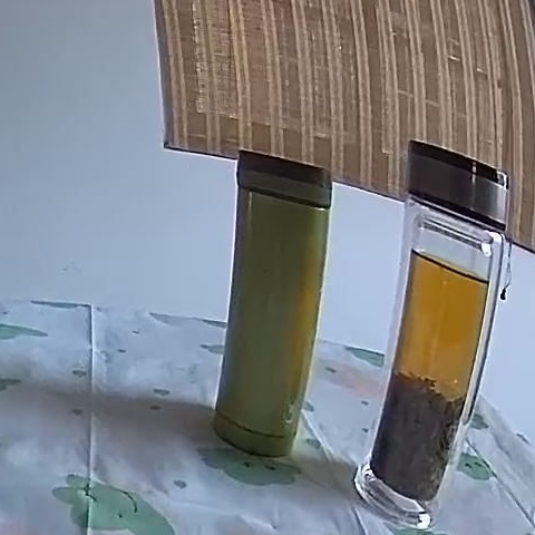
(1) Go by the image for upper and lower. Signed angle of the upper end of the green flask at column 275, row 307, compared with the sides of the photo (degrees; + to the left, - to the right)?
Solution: -7
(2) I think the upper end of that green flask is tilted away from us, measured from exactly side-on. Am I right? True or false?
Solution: false
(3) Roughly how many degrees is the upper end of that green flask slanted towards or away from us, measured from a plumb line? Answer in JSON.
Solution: {"direction": "away", "degrees": 2}
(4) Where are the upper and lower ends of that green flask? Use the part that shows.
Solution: column 285, row 159 and column 250, row 454
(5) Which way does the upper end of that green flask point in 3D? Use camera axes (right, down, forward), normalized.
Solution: x=0.16, y=-0.98, z=-0.14
